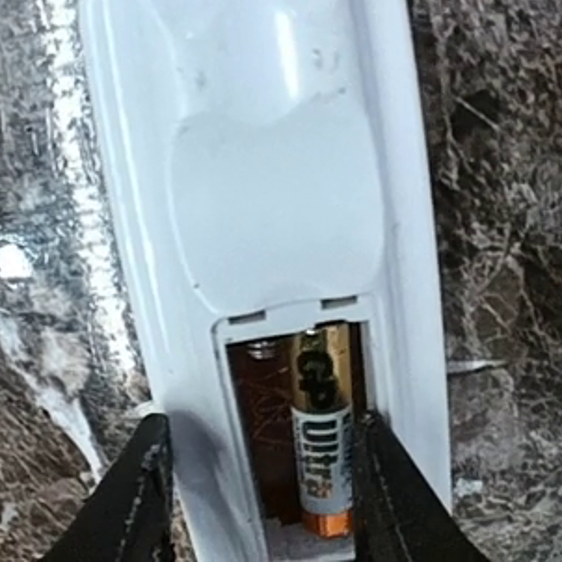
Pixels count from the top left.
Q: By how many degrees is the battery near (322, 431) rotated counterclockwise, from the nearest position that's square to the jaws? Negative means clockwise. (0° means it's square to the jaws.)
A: 3
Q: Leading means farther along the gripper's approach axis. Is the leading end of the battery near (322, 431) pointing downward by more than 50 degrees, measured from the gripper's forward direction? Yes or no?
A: No.
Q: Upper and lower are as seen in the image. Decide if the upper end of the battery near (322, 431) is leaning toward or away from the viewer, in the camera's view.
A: Toward.
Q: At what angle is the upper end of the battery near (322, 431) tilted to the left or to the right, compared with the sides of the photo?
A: 1 degree left.
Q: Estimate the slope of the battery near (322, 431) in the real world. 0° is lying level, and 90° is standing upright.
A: 3 degrees.
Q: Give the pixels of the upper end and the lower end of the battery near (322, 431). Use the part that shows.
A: (319, 325) and (324, 537)
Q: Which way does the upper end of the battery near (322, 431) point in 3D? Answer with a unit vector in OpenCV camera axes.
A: (-0.05, -0.95, -0.31)
